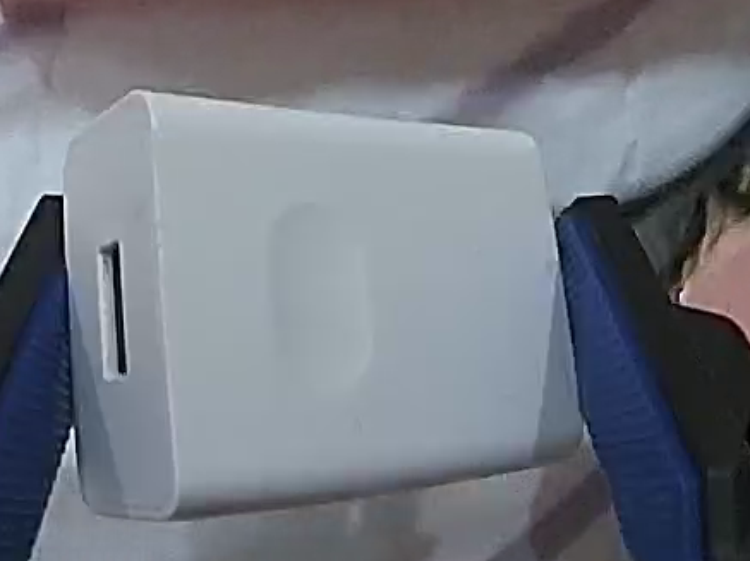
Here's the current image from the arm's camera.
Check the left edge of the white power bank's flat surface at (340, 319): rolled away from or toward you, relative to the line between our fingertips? toward
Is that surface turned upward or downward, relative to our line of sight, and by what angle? up by 3°
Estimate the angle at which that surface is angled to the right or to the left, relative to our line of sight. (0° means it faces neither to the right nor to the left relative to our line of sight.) right by 24°
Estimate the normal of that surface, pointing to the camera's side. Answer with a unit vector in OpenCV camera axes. x=0.43, y=-0.09, z=-0.90
